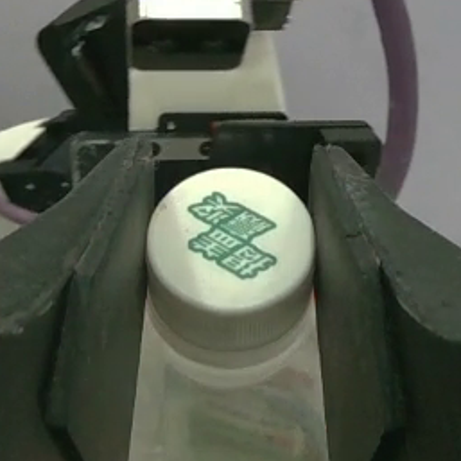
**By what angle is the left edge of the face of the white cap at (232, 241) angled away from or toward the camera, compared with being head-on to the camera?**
2 degrees away

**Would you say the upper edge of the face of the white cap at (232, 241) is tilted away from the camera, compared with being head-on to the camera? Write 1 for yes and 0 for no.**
1

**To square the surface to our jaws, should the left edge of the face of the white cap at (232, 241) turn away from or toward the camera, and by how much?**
turn it 1 degree toward the camera

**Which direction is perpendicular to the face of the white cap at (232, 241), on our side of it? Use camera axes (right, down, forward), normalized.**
(-0.03, -0.51, -0.86)

